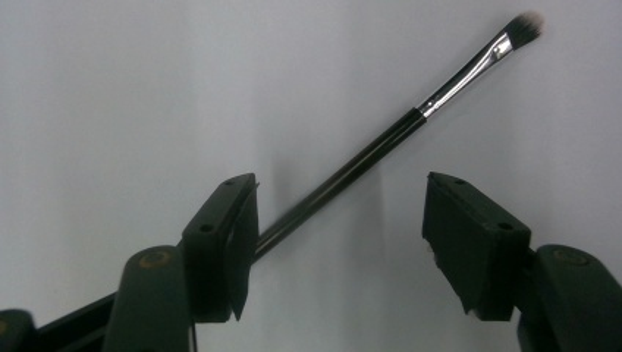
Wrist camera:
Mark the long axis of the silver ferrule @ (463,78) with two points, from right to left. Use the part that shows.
(510,38) and (422,114)
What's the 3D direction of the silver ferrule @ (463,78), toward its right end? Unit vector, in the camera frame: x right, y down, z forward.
(0.75, -0.65, -0.06)
